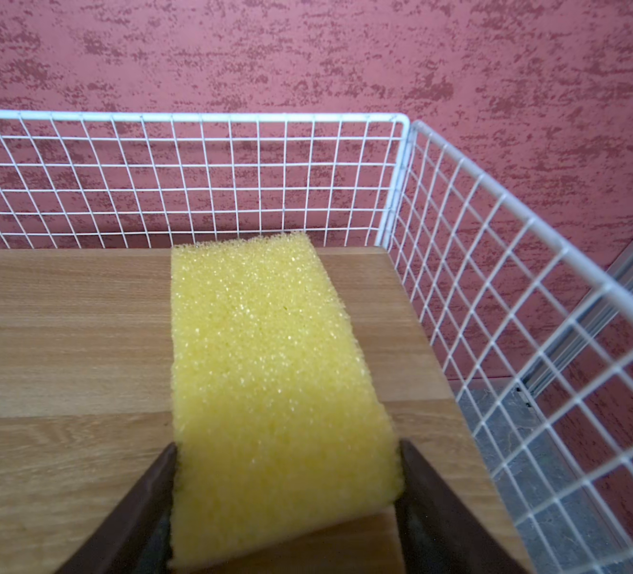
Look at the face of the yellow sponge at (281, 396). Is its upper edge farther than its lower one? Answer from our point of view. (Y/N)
Y
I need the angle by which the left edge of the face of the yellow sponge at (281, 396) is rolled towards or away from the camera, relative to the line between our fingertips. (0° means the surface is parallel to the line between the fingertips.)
Away by 1 deg.
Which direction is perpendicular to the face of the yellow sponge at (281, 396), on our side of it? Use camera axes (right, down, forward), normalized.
[0.07, -0.66, -0.75]
